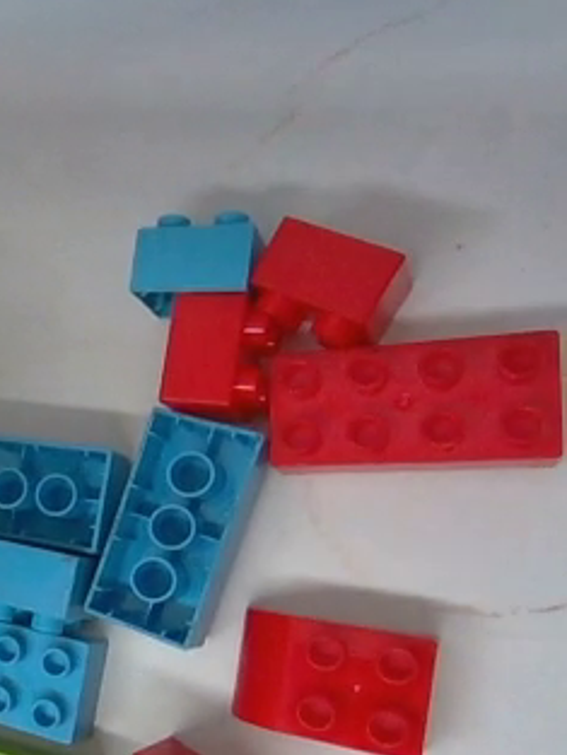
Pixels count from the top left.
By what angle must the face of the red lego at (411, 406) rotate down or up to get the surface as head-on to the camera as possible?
Turn it down by 8°
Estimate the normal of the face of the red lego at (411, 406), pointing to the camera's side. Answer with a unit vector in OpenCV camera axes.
[-0.14, -0.16, -0.98]
